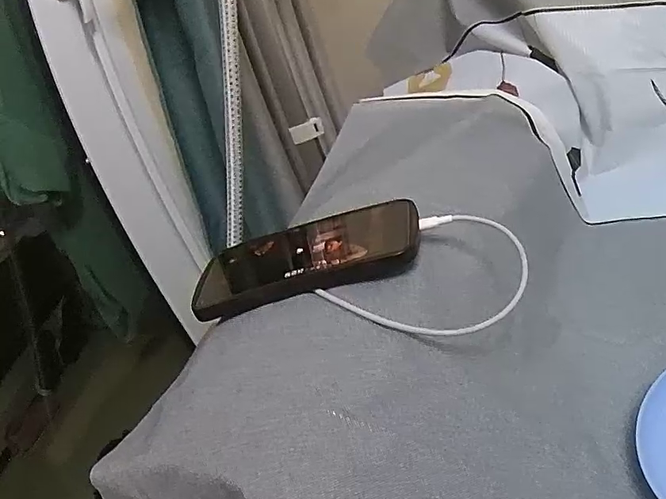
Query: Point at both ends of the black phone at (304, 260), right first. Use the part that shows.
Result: (422, 231) and (189, 296)
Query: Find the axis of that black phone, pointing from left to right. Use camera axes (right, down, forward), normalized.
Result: [0.95, -0.22, -0.23]
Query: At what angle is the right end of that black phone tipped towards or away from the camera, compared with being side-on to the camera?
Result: 17 degrees towards
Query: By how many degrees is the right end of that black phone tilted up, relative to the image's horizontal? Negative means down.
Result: 16
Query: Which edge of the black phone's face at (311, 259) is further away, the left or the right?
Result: left
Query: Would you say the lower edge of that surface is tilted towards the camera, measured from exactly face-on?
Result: yes
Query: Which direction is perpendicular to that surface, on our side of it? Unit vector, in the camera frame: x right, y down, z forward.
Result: [-0.31, -0.81, -0.49]
